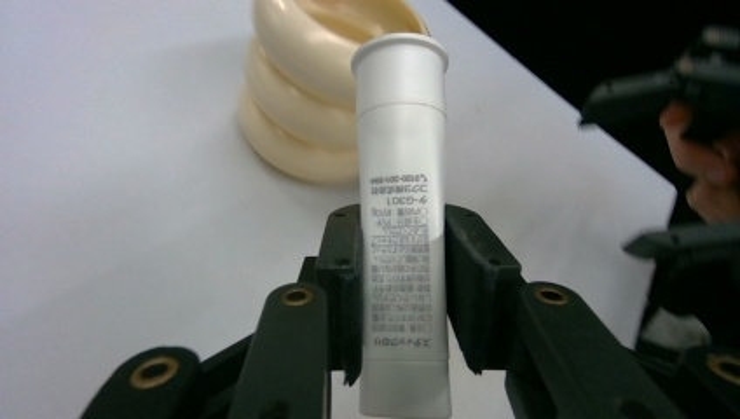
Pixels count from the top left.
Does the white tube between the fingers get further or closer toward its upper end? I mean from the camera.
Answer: Further.
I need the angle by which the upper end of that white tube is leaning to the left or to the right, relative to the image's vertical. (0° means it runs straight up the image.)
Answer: 2 degrees left.
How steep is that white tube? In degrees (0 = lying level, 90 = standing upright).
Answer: 23 degrees.
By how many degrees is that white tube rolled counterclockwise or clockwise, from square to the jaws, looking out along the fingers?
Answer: 1 degree CCW.
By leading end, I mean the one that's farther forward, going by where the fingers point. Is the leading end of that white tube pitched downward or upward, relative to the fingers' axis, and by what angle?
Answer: 61 degrees up.
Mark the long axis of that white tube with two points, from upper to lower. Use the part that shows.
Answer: (398, 33) and (410, 416)
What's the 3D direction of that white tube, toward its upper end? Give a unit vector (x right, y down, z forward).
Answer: [-0.01, -0.98, 0.19]
